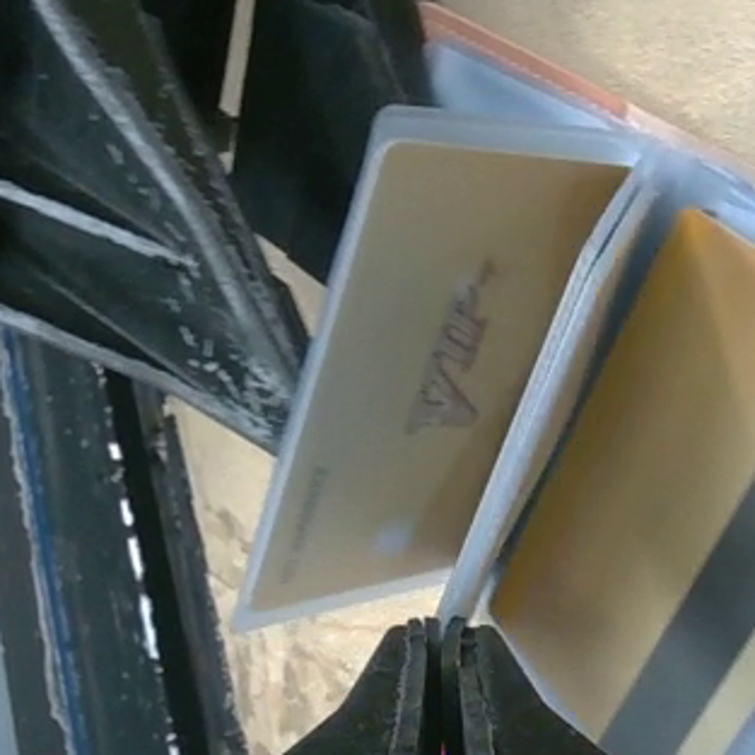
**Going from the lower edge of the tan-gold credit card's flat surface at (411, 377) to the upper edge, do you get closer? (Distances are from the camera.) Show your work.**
Normal (right, down, forward): x=0.49, y=0.48, z=-0.73
Result: yes

